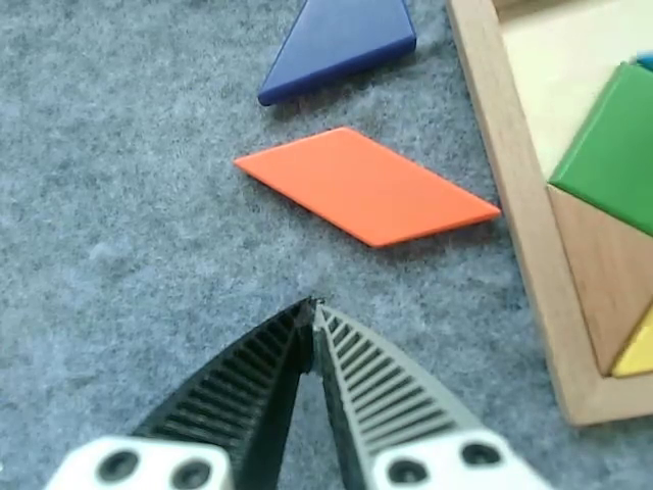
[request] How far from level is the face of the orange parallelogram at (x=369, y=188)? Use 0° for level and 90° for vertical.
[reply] 1 degree
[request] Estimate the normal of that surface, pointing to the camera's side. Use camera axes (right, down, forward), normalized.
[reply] x=-0.17, y=-0.04, z=-0.98
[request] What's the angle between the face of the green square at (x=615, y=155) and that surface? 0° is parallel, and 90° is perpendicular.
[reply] 1 degree
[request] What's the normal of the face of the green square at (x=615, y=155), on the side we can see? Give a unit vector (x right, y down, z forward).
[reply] x=-0.19, y=-0.05, z=-0.98
